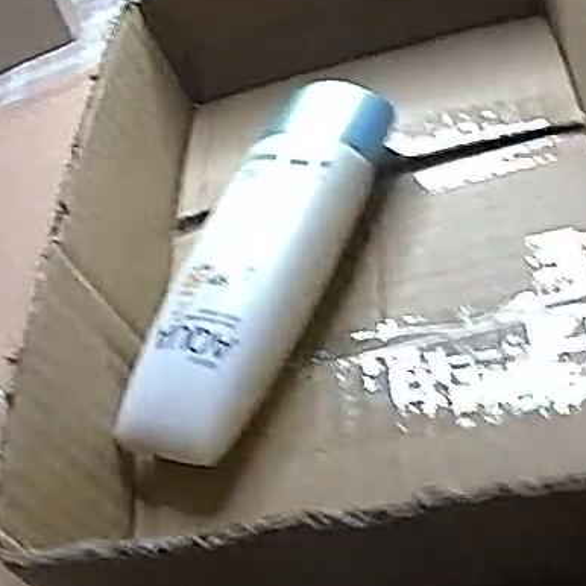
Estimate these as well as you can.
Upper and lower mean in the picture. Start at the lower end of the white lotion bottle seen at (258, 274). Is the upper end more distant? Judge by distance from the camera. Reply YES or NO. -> YES
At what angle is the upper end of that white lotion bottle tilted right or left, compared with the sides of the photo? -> right by 29°
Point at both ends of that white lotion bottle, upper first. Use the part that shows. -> (364, 86) and (158, 466)
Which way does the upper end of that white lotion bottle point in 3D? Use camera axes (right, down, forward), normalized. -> [0.40, -0.78, 0.47]
